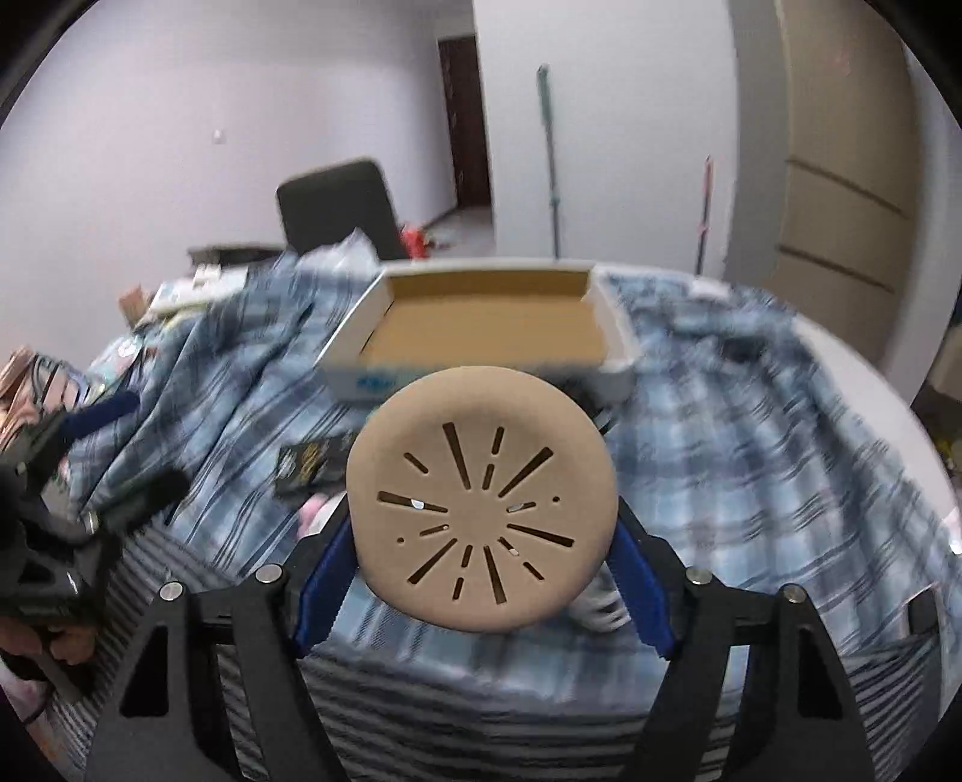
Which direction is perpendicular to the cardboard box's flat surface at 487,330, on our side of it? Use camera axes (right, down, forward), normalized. (-0.08, -0.76, -0.65)
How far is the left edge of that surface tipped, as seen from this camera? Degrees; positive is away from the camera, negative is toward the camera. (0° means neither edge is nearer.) 7
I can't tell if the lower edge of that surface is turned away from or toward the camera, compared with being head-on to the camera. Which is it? Toward
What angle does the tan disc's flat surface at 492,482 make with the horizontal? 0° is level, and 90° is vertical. 46°
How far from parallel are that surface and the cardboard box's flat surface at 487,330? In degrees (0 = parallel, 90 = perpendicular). 46°
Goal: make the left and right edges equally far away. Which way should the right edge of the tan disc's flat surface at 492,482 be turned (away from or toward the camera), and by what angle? Turn it 1° away from the camera
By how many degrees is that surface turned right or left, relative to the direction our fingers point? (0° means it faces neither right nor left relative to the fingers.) 3° left
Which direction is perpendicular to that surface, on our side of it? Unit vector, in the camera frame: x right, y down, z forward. (-0.05, -0.07, -1.00)
